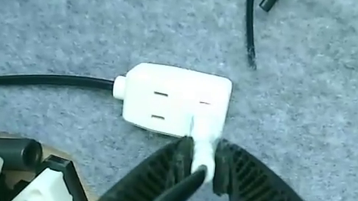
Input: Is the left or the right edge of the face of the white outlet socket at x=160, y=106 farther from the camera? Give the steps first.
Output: Normal (right, down, forward): (-0.28, 0.23, -0.93)
Result: left
